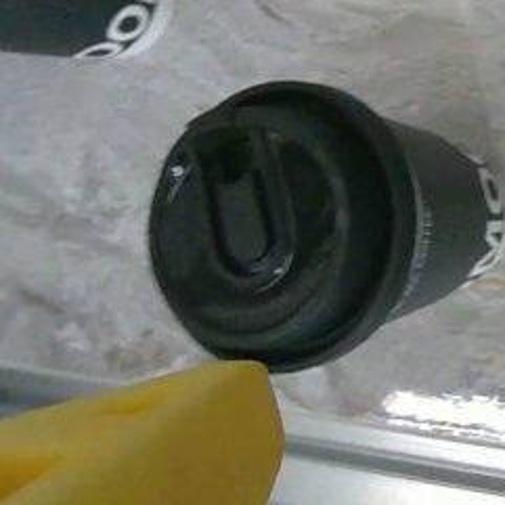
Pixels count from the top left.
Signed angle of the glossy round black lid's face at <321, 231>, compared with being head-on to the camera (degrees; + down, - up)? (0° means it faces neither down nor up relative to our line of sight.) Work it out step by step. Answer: Normal (right, down, forward): (-0.61, 0.07, -0.79)
Result: 4
